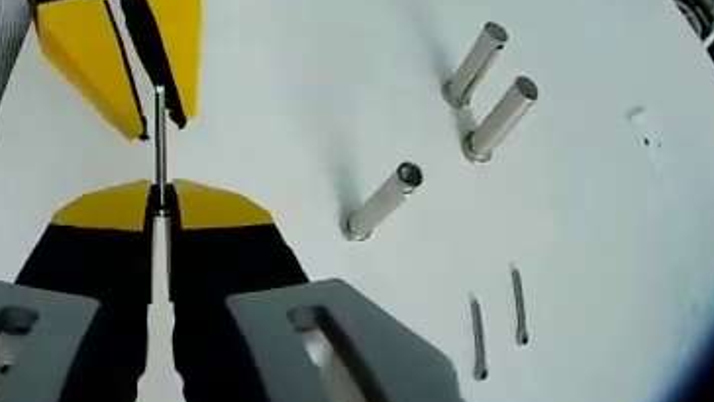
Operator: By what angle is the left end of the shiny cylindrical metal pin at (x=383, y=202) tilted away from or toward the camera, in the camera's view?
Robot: 54 degrees away from the camera
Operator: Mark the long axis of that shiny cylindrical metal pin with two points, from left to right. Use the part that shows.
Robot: (x=346, y=237) and (x=417, y=166)
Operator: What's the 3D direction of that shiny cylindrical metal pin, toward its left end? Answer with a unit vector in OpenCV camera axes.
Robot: x=-0.38, y=0.42, z=0.83
